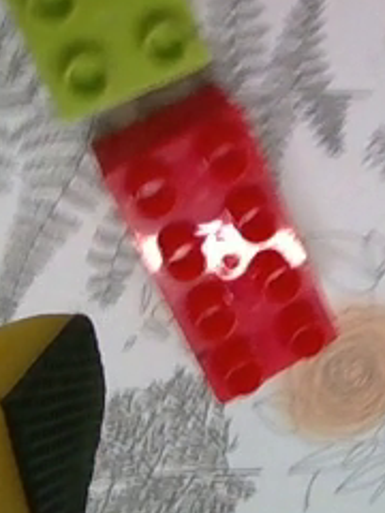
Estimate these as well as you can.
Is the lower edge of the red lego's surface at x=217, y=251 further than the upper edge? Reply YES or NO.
YES
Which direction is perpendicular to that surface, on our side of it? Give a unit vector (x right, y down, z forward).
x=0.26, y=0.42, z=-0.87
